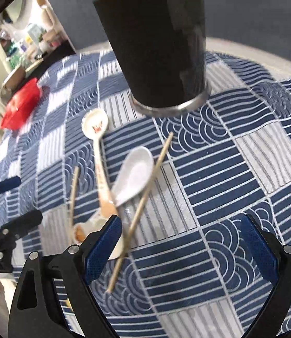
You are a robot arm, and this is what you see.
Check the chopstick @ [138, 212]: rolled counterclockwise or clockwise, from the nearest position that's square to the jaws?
Clockwise.
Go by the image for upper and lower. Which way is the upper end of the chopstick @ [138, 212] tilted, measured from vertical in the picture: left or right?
Right.
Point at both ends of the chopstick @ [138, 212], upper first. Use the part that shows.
[172, 132] and [109, 293]
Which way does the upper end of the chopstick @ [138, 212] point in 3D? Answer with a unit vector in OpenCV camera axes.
x=0.40, y=-0.89, z=0.24
